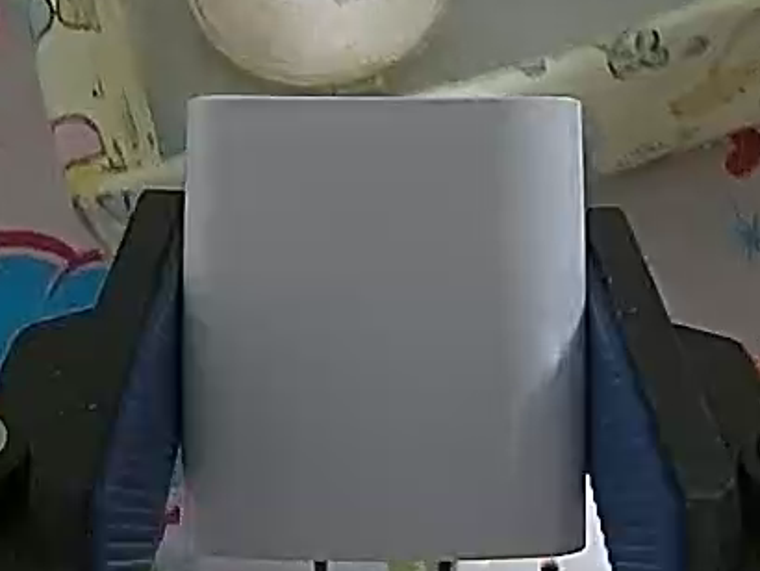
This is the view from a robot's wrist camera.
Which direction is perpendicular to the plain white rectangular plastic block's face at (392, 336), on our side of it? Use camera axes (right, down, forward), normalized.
[0.02, 0.03, -1.00]
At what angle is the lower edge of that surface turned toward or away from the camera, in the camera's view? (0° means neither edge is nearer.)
4° away from the camera.
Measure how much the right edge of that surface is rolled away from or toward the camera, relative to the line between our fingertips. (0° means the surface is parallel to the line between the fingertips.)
0°.
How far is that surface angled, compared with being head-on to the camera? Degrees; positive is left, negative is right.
-2
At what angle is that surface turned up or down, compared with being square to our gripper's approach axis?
31° up.
